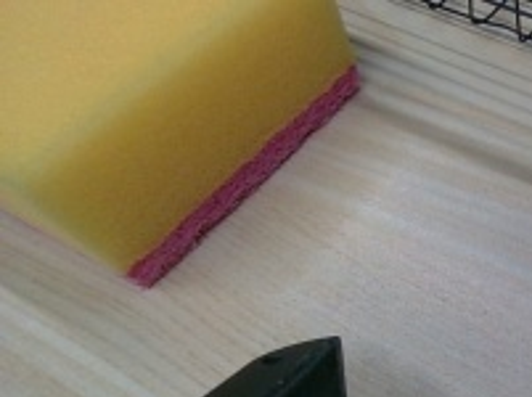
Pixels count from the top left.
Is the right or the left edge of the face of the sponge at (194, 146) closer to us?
The left edge.
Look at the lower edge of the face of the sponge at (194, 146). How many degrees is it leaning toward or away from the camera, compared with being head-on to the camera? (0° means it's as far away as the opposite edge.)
20° away from the camera.
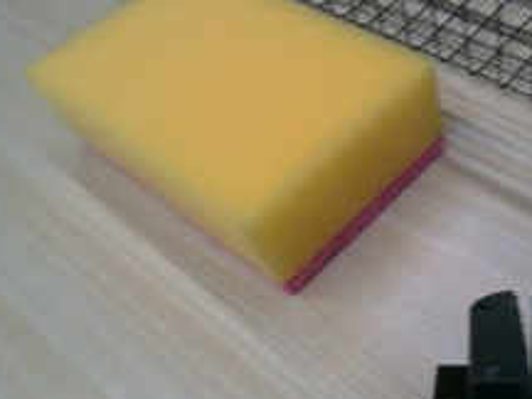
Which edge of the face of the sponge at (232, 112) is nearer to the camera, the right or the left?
The right edge.
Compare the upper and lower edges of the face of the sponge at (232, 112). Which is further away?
The upper edge.
